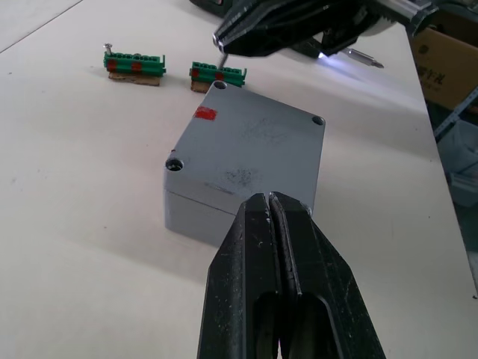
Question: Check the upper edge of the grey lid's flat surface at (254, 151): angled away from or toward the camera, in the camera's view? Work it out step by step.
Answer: Normal (right, down, forward): (0.20, -0.58, -0.79)
Result: Away

